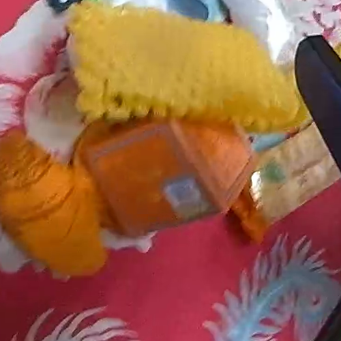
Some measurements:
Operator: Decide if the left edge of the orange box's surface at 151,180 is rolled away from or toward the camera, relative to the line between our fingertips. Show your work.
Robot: Normal (right, down, forward): (-0.39, 0.39, -0.83)
Line between the fingertips: (1.00, -0.02, 0.08)
Result: Away
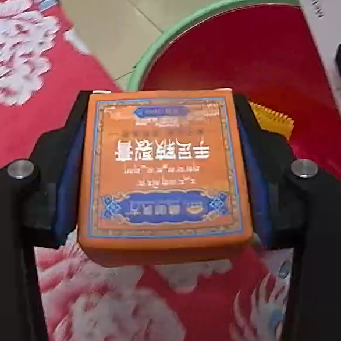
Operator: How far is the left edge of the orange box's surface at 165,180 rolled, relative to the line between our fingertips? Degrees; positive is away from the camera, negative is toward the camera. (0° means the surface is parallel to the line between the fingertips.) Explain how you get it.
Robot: Normal (right, down, forward): (0.03, -0.31, -0.95)
Line between the fingertips: (1.00, 0.00, 0.03)
Result: 0
